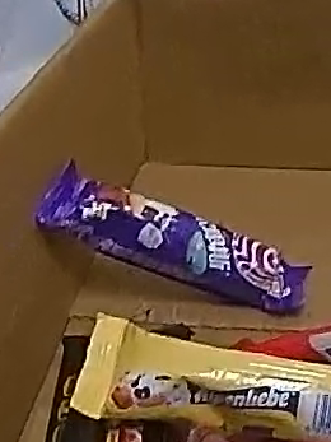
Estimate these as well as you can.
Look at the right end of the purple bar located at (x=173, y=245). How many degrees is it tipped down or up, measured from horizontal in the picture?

down by 21 degrees

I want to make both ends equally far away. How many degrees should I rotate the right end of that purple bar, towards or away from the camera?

turn it towards the camera by 5 degrees

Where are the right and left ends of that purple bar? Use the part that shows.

(x=308, y=295) and (x=39, y=193)

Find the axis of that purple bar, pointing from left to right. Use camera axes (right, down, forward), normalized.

(0.93, 0.35, 0.07)

